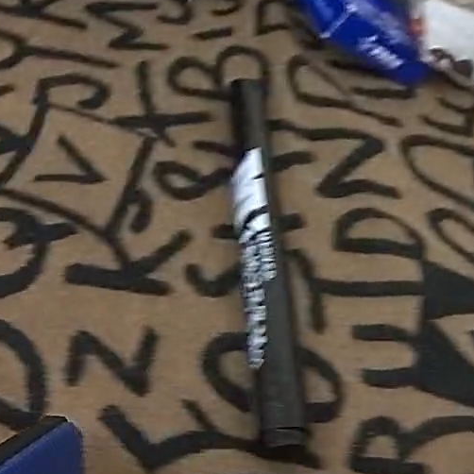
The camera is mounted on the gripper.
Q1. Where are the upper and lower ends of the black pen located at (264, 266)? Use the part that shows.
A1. (247, 79) and (283, 453)

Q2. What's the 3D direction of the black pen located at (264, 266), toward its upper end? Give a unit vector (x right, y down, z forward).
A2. [-0.05, -0.78, 0.63]

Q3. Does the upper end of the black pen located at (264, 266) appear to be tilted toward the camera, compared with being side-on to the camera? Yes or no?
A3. no

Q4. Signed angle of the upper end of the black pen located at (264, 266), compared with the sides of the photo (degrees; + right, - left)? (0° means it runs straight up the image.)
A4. -6

